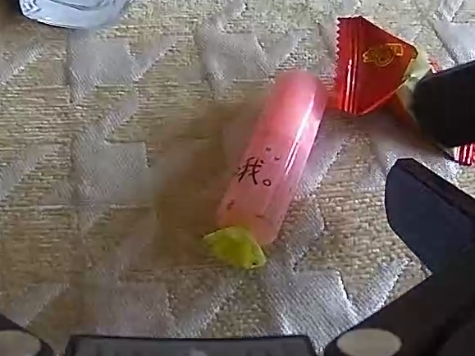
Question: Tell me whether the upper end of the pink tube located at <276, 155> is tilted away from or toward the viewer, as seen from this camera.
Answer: away

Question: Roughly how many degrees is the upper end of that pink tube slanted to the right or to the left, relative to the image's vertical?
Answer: 22° right

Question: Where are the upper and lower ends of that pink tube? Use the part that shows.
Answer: <308, 72> and <242, 238>

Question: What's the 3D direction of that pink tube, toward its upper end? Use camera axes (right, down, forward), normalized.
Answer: [0.33, -0.77, 0.54]

